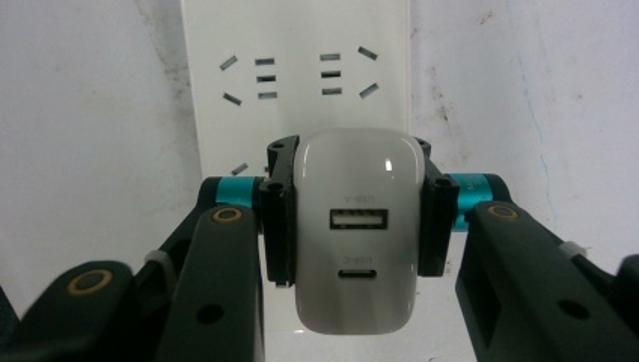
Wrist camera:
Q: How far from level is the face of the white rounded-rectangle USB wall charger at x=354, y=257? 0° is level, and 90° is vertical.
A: 2 deg.
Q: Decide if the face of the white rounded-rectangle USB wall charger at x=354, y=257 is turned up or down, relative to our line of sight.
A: Down.
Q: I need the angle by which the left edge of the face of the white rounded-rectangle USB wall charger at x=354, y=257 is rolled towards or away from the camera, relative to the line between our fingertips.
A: 2 deg away from the camera.
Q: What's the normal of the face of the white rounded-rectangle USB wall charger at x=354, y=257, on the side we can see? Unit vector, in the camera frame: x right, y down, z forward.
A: (-0.03, 0.18, -0.98)
